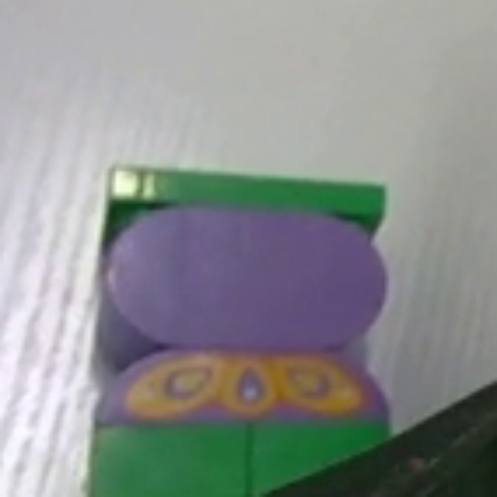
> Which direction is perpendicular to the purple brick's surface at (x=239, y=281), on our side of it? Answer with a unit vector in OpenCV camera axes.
x=0.11, y=-0.42, z=-0.90
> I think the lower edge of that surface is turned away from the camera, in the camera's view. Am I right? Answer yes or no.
no
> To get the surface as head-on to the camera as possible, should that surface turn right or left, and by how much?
turn it 6° left
